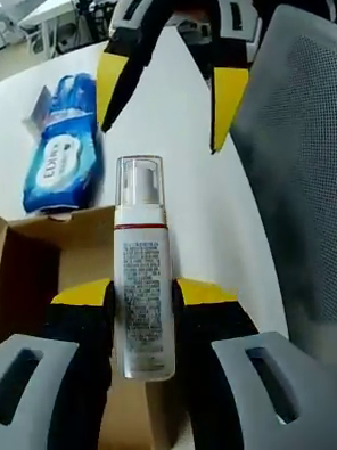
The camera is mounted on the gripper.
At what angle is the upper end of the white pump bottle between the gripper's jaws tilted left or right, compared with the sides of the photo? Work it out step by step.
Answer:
Ends: upper <138, 155>; lower <145, 381>
Result: left by 2°
